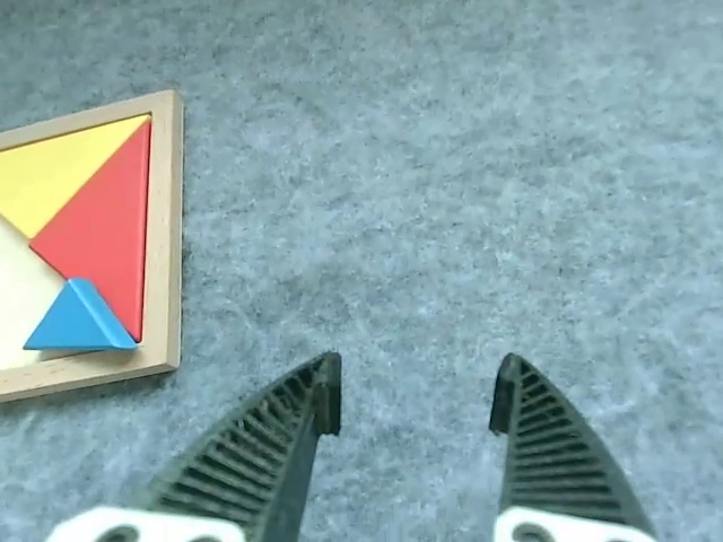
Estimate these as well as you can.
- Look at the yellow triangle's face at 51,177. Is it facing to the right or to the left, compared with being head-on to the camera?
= To the left.
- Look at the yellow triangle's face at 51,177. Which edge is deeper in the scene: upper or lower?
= The upper edge.
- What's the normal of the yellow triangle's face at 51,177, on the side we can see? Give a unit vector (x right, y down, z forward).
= x=-0.22, y=-0.40, z=-0.89
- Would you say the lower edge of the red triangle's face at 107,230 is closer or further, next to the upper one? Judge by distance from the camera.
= Closer.
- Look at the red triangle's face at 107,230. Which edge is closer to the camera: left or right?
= The right edge.
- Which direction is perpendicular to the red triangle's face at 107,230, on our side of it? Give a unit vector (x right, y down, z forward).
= x=-0.20, y=-0.39, z=-0.90
